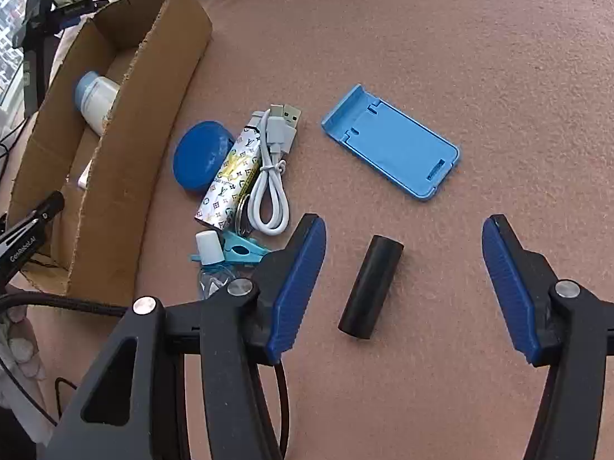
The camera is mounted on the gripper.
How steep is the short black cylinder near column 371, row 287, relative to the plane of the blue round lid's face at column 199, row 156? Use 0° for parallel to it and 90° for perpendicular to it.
2 degrees
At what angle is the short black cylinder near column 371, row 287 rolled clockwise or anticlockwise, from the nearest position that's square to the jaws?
Clockwise by 23 degrees
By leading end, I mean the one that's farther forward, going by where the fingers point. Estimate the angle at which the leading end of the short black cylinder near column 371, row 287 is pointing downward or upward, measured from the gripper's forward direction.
Upward by 52 degrees
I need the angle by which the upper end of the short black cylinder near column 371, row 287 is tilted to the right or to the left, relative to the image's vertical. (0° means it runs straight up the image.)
To the right by 20 degrees
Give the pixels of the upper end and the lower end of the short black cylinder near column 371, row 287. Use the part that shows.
column 388, row 238 and column 353, row 336
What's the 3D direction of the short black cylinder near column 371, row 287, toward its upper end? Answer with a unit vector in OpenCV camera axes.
[0.37, -0.93, 0.02]
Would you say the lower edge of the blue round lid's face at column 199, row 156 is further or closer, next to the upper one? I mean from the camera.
Closer
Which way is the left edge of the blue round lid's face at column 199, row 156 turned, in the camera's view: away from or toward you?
Away from me
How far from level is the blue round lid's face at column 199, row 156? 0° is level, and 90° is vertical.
1 degree
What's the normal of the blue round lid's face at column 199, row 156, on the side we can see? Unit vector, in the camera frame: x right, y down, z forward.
[-0.38, -0.20, -0.90]
